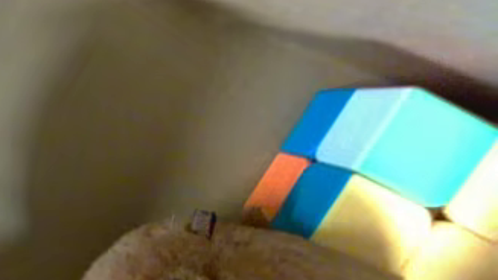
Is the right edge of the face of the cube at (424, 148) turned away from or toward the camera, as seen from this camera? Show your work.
Normal (right, down, forward): [0.31, 0.10, -0.95]
Result: away from the camera
